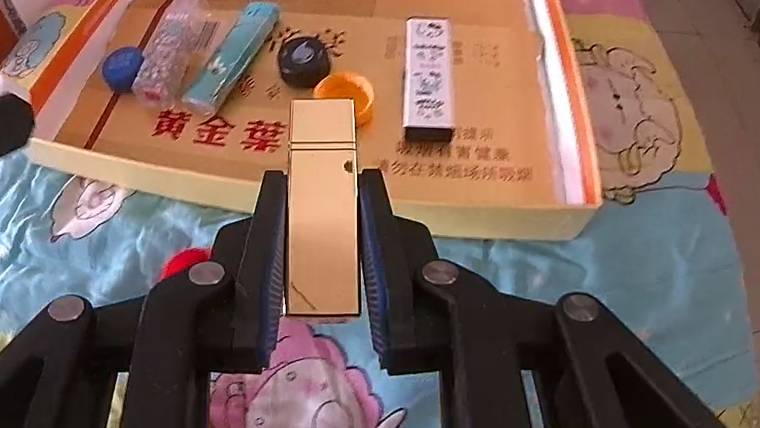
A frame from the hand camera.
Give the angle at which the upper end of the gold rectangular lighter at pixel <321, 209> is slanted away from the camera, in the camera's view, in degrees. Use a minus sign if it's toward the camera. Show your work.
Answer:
Ends: upper <320, 99>; lower <324, 318>
Axis, lower to upper (right, down, forward): (-0.07, -0.96, 0.28)
Result: 18
